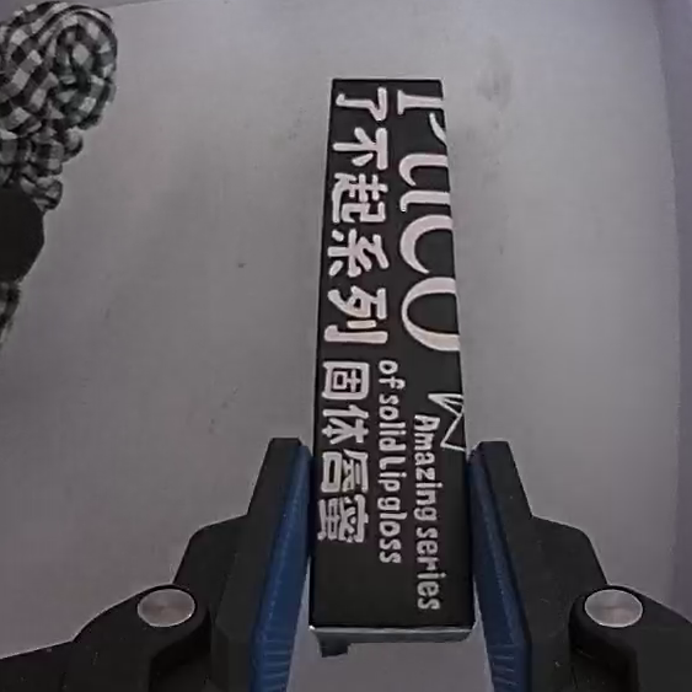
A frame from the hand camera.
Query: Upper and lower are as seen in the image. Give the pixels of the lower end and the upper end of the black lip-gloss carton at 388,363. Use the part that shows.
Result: 388,647 and 389,77
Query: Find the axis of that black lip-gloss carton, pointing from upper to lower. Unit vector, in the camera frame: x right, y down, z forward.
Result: (-0.03, 0.89, -0.45)
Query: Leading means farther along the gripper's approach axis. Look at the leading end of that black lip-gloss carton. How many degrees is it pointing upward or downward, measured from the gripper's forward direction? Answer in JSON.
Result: {"direction": "up", "degrees": 42}
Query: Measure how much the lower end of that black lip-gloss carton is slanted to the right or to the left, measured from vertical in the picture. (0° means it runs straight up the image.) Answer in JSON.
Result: {"direction": "none", "degrees": 0}
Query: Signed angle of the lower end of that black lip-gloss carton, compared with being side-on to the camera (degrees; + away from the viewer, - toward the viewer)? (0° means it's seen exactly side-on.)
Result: -30
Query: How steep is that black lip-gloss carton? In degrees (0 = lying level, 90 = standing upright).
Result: 15 degrees
